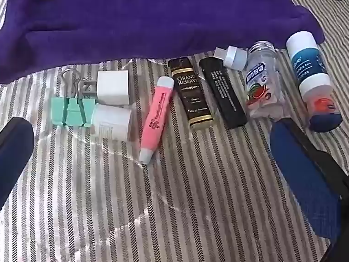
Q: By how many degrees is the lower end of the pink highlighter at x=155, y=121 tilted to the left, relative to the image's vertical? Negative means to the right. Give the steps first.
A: Ends: lower x=143, y=165; upper x=167, y=76
Result: 15
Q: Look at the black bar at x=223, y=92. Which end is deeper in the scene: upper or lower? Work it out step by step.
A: Ends: upper x=207, y=56; lower x=238, y=128
Axis, lower to upper (right, down, forward): (-0.27, -0.89, 0.36)
Result: Upper
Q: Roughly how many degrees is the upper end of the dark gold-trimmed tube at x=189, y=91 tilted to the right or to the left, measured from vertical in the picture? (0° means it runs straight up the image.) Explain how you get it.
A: Ends: upper x=176, y=57; lower x=203, y=124
Result: Left by 21°
